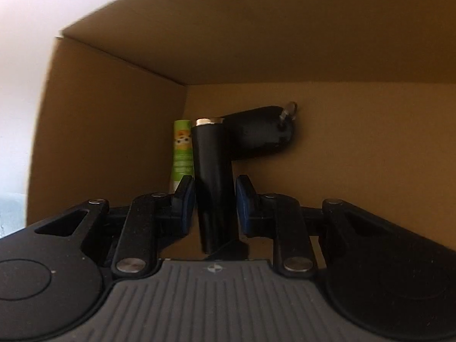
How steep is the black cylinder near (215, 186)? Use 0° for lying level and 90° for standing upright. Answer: 1°
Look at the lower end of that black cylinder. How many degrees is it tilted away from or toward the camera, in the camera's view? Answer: 4° toward
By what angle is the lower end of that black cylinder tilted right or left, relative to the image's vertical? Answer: 5° right
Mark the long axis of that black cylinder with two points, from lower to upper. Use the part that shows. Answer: (221, 253) and (209, 118)
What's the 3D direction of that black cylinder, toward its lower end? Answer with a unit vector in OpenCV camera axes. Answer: x=0.09, y=0.99, z=-0.11
